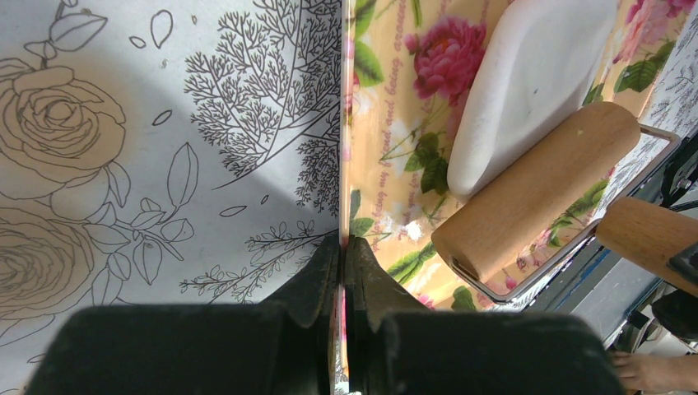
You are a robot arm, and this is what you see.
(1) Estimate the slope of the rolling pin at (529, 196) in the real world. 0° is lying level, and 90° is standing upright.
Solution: 0 degrees
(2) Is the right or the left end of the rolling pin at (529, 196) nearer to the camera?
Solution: the left end
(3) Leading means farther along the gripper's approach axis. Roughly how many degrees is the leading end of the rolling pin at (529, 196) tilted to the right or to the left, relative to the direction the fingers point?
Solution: 53 degrees to the right
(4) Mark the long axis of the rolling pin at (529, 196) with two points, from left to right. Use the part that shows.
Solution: (450, 267) and (625, 109)
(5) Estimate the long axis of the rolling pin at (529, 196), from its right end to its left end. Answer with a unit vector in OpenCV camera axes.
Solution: (-0.77, 0.62, -0.15)
